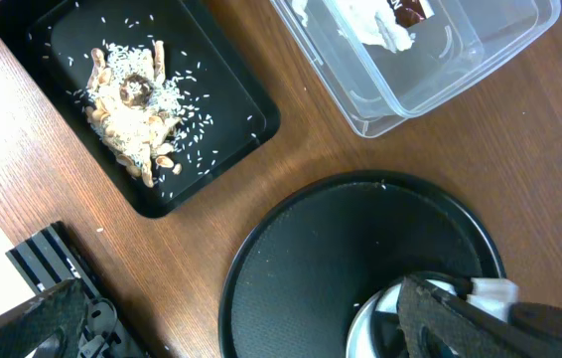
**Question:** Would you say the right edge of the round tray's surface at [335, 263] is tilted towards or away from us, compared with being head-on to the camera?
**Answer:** away from us

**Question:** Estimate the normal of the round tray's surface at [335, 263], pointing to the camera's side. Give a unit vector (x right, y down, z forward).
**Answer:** x=0.18, y=0.06, z=-0.98

